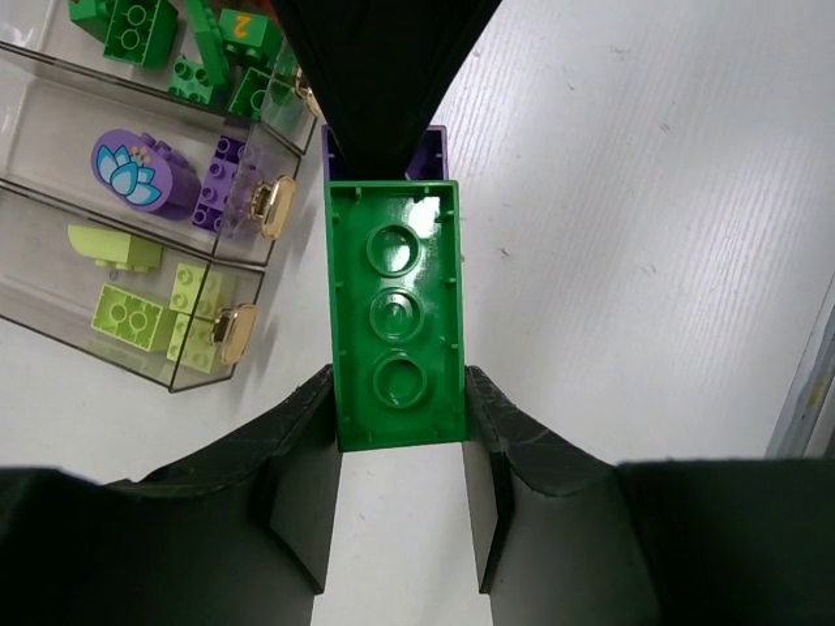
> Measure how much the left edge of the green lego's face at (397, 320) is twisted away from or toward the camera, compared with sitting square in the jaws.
toward the camera by 9°
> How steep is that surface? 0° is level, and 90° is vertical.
18°
